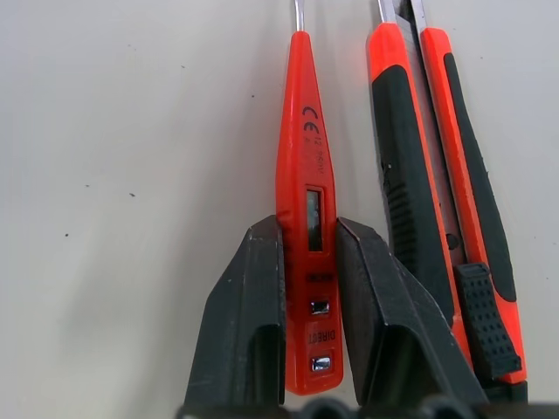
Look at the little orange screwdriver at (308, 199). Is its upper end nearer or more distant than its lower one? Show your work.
Ends: upper (296, 0); lower (318, 394)
Axis, lower to upper (right, down, forward): (-0.03, -0.98, 0.21)
Result: more distant
